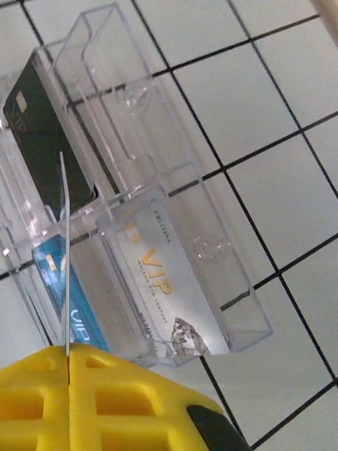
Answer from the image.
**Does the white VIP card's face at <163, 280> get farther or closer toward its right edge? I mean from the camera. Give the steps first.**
Normal (right, down, forward): (-0.54, 0.24, -0.80)
Result: closer

